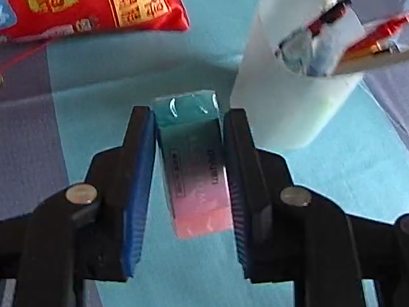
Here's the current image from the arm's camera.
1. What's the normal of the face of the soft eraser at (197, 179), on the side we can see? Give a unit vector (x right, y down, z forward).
x=0.04, y=0.36, z=-0.93
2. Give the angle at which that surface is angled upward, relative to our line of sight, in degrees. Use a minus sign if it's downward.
-25
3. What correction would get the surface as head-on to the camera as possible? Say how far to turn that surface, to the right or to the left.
turn it 2 deg to the left
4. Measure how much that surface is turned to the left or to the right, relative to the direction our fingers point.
0 deg
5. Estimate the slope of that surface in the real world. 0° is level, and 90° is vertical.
46 deg
